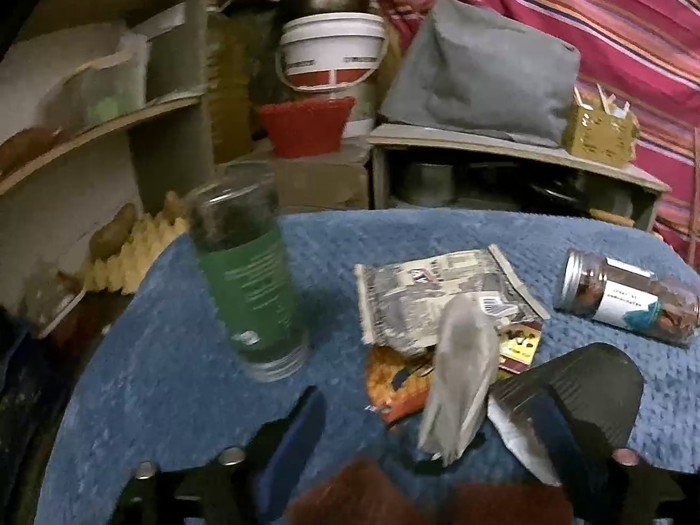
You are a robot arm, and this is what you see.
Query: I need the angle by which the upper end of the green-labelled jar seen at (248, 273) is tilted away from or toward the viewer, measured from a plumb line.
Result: Away from the viewer by 8 degrees
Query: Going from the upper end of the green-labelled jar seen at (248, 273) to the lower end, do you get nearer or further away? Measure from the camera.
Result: Further away
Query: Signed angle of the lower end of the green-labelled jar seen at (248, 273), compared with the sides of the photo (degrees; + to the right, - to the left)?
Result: 16
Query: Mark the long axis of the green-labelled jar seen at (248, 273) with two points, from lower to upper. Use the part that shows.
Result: (285, 377) and (223, 166)
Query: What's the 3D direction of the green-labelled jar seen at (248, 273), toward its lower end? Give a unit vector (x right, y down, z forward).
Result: (0.14, 0.89, 0.43)
